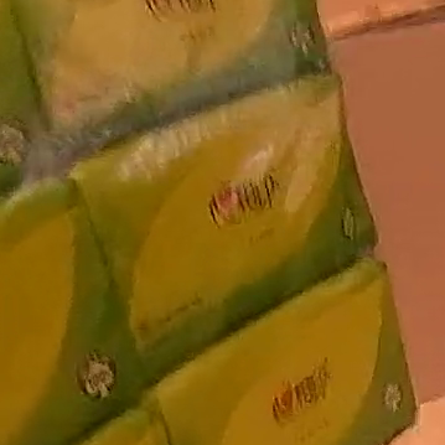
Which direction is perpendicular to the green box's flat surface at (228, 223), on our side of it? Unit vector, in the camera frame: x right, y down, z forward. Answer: x=0.67, y=-0.08, z=-0.74
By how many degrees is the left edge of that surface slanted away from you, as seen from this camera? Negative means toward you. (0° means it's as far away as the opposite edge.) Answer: -43
